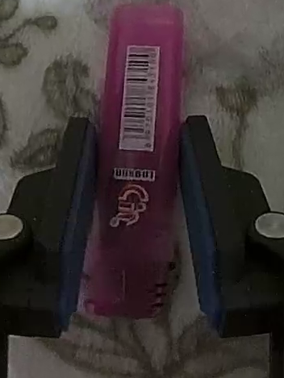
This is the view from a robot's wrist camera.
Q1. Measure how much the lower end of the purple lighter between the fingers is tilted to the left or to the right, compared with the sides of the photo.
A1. 4 degrees to the left.

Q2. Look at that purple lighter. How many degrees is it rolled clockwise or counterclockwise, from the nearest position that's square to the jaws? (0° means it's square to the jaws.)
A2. 4 degrees clockwise.

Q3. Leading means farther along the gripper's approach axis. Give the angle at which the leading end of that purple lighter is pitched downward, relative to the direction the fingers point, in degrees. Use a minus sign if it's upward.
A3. -56

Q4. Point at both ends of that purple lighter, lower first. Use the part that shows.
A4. 128,317 and 148,4

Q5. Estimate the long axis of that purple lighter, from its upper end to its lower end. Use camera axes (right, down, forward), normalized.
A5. x=-0.06, y=1.00, z=0.03

